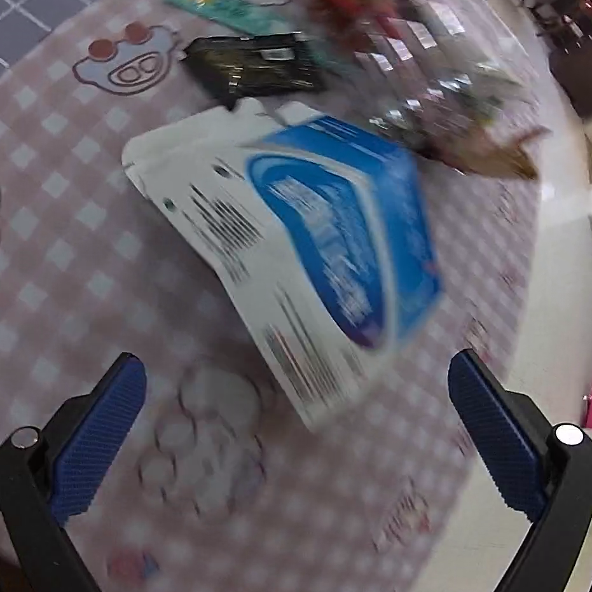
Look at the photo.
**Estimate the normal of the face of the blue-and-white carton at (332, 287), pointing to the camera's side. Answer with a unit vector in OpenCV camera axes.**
x=0.56, y=0.12, z=-0.82

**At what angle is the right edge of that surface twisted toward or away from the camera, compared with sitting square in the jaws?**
33° away.

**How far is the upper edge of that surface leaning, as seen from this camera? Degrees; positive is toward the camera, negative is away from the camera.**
8

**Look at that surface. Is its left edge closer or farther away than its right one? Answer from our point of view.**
Closer.

